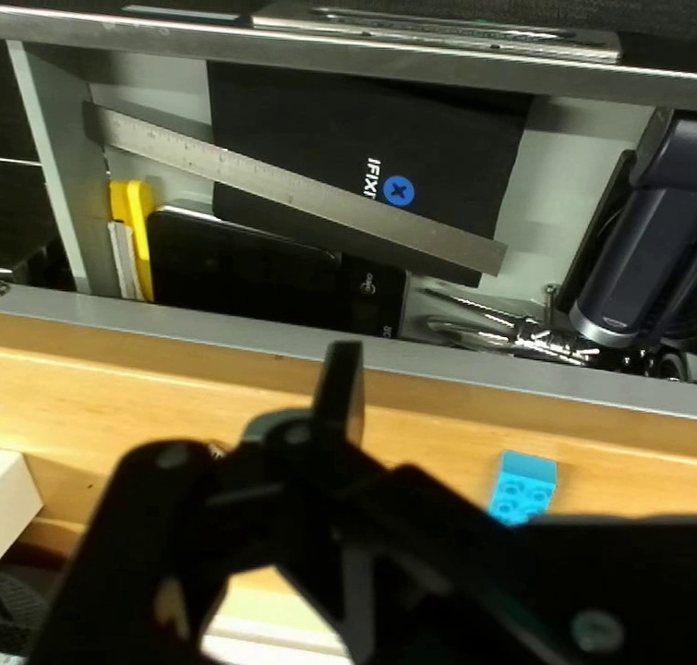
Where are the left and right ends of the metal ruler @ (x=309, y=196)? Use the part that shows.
(x=87, y=120) and (x=502, y=262)

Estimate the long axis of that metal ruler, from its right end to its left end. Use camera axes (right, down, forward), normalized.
x=-0.90, y=-0.34, z=0.26

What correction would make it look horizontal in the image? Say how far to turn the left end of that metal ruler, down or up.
turn it down by 19°

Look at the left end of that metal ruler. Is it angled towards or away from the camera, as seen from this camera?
away

